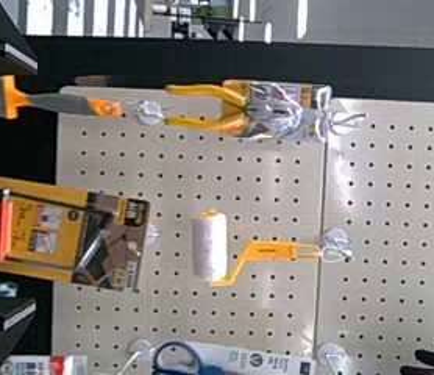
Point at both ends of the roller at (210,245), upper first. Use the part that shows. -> (209,210) and (211,281)
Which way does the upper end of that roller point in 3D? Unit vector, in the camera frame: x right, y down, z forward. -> (-0.03, -0.99, -0.15)
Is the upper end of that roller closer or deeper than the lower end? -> closer
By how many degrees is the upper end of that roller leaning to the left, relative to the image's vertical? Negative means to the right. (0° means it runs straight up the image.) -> 2
